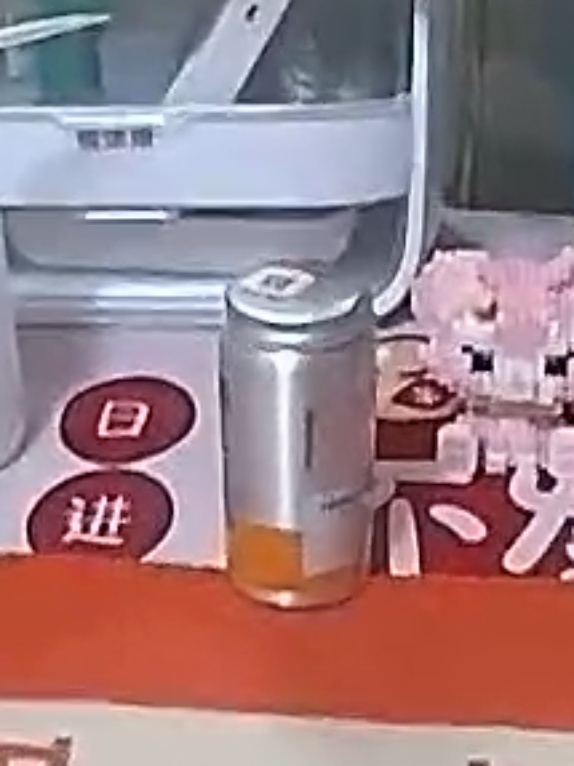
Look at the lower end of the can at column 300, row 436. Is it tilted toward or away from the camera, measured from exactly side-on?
Away from the camera.

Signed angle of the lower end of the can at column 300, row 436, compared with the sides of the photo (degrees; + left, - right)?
0

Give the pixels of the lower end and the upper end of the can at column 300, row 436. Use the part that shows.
column 301, row 607 and column 300, row 265

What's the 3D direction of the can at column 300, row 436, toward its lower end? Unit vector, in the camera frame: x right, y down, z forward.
(0.01, 0.91, 0.42)

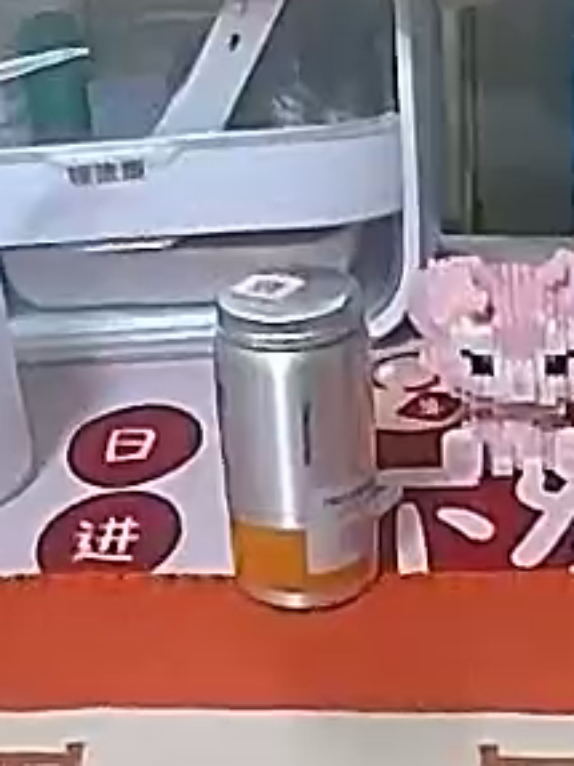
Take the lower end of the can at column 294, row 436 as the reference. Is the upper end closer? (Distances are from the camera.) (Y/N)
Y

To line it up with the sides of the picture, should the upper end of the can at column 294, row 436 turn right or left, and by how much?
Turn it 4° right.

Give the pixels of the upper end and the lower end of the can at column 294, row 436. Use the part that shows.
column 282, row 265 and column 306, row 608

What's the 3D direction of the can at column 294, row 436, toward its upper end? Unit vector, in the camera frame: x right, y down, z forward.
(-0.07, -0.92, -0.37)

